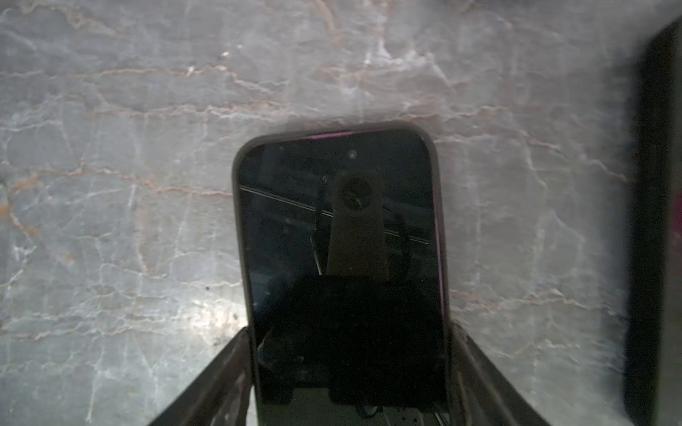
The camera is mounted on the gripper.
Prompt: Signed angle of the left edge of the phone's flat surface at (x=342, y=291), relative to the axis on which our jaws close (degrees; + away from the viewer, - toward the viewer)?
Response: 3

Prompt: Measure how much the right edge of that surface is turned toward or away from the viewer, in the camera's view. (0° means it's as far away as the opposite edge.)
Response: 5 deg toward.

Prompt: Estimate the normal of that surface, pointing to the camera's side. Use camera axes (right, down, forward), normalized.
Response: [-0.08, 0.03, -1.00]

